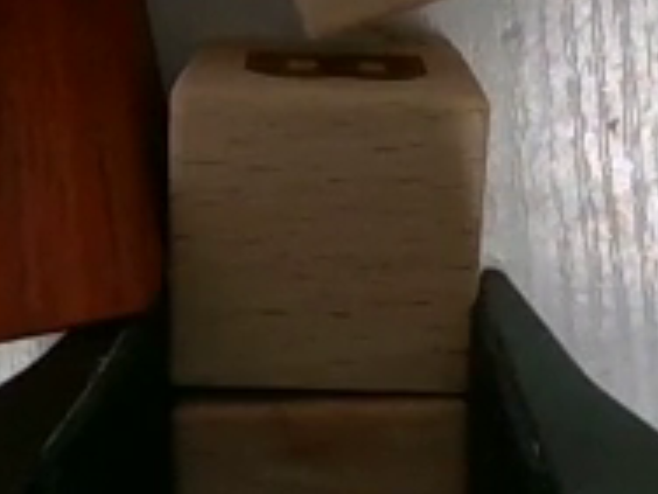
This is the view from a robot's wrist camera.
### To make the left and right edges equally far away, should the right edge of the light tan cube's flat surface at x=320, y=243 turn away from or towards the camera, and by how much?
Turn it towards the camera by 2 deg.

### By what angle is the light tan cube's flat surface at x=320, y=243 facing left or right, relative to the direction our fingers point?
Right by 6 deg.

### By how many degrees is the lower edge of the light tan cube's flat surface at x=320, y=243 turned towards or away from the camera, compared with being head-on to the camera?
Away by 13 deg.

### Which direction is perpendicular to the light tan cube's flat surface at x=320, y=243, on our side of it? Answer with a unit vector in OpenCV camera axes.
(0.03, 0.23, -0.97)

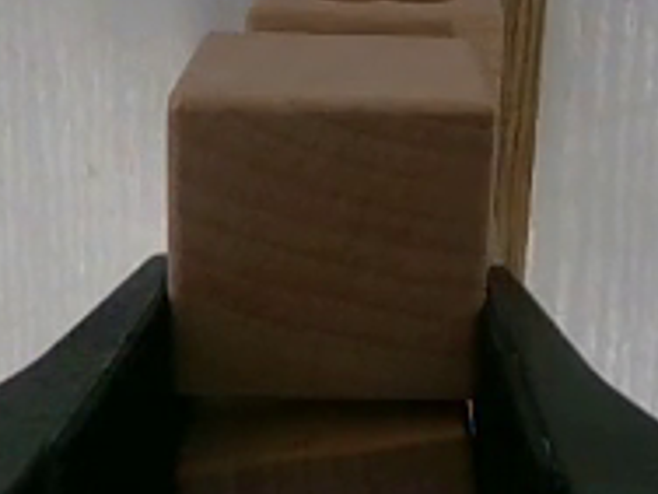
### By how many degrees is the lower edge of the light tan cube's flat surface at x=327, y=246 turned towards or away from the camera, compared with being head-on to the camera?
Away by 22 deg.

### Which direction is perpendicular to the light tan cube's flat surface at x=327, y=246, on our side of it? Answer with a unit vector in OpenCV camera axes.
(-0.09, 0.38, -0.92)

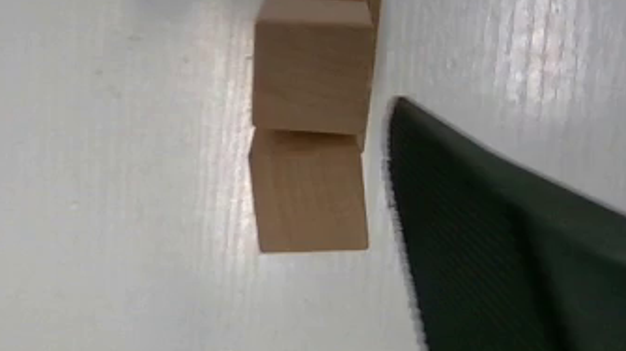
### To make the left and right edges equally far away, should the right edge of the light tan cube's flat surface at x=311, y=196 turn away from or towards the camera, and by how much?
Turn it away from the camera by 2 deg.

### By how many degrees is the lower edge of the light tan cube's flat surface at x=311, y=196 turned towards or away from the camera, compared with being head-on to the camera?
Away by 27 deg.

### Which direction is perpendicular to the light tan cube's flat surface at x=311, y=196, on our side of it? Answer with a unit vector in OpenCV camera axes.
(-0.03, 0.44, -0.90)

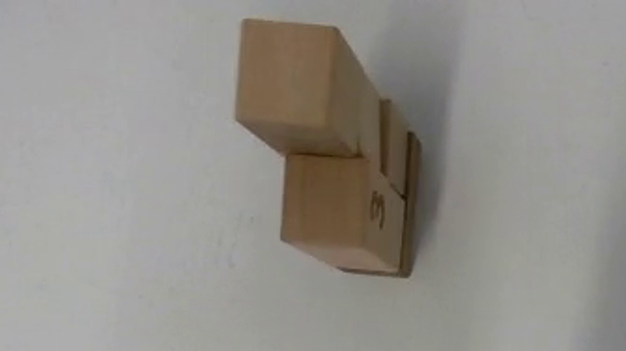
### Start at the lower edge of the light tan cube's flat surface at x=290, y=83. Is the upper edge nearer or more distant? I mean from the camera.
More distant.

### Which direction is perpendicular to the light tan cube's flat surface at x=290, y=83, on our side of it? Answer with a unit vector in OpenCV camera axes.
(-0.33, -0.26, -0.91)

